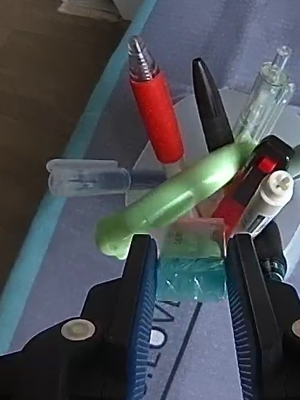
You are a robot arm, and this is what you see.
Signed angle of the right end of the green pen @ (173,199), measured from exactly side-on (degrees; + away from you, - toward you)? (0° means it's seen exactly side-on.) 3
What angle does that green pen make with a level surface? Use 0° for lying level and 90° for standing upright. 6 deg
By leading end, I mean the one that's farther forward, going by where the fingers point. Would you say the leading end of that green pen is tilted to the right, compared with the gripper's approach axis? yes
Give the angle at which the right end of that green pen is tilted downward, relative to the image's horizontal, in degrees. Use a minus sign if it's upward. -32
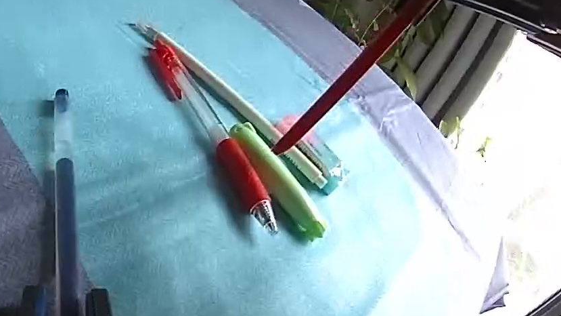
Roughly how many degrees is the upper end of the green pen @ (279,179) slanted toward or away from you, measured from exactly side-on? 8 deg away
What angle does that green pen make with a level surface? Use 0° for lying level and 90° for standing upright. 5 deg
